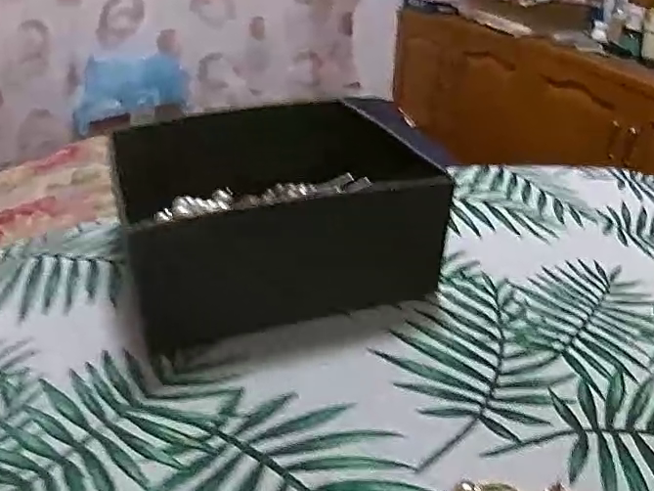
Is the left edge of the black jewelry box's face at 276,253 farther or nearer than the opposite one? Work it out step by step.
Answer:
Normal (right, down, forward): [0.36, 0.48, -0.80]
Result: Nearer.
